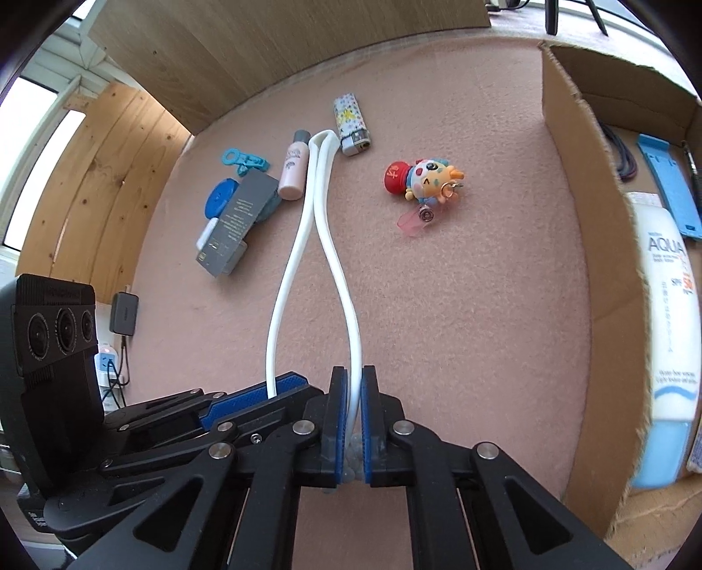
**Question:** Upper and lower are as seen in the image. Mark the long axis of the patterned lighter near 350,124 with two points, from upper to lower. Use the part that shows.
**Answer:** 343,94 and 358,154

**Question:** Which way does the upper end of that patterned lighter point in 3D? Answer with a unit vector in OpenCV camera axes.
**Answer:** x=-0.13, y=-0.93, z=0.33

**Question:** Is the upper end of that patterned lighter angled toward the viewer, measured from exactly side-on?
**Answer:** no

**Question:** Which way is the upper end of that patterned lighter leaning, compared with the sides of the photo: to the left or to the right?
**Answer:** left

